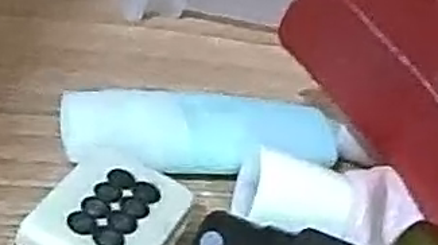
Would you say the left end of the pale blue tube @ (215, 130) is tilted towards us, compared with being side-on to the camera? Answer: yes
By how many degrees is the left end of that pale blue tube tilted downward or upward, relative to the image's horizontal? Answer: 2 deg up
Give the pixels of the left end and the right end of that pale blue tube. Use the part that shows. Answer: (59, 125) and (371, 138)
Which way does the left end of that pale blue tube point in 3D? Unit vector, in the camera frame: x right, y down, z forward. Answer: (-0.88, -0.03, -0.47)
